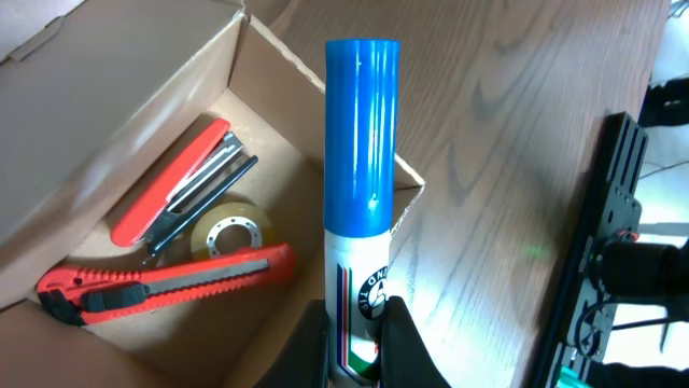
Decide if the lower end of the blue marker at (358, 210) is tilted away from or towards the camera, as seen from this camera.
away
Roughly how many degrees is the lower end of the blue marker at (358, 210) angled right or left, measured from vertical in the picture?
3 degrees left
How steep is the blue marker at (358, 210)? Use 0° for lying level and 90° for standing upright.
14 degrees
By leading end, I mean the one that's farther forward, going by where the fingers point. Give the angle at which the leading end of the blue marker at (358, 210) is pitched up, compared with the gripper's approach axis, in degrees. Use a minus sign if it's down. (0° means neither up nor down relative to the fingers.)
74
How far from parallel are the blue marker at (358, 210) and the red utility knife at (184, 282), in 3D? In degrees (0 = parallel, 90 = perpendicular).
82 degrees
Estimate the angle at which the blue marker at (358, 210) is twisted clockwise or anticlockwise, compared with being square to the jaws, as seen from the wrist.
3 degrees clockwise
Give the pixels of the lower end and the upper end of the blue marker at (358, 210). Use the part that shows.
(347, 386) and (368, 39)
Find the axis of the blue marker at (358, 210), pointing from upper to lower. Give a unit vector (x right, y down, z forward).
[-0.05, 0.98, 0.18]
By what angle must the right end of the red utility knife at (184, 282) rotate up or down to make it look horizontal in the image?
turn it 11 degrees down
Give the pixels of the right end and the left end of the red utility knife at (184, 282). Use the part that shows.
(295, 259) and (37, 311)
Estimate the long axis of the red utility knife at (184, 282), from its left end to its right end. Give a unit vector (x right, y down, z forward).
[0.95, -0.15, 0.28]
